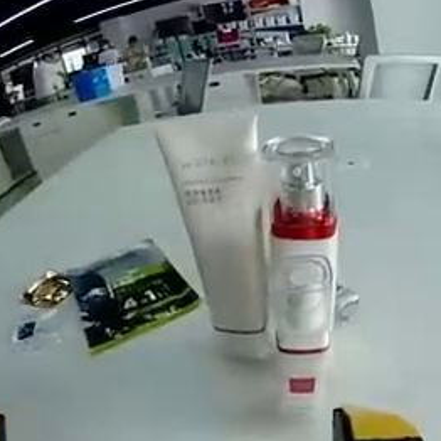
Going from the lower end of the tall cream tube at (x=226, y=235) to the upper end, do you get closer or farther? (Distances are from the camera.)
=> closer
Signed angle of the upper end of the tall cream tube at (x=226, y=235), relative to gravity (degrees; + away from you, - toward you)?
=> 4
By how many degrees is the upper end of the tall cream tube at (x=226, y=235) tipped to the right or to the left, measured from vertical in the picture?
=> left by 9°
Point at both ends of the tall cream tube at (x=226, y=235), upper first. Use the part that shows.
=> (x=204, y=112) and (x=243, y=358)
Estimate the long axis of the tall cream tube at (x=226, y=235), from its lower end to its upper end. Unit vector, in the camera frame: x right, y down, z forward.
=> (-0.15, -0.90, -0.41)
